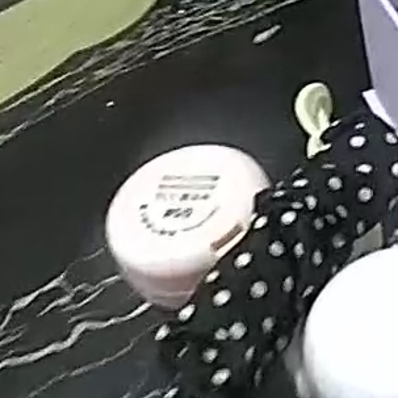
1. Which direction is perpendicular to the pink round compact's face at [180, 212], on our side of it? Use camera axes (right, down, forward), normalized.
[-0.42, -0.62, -0.66]
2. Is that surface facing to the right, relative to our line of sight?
no
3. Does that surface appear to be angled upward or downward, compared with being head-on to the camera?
up
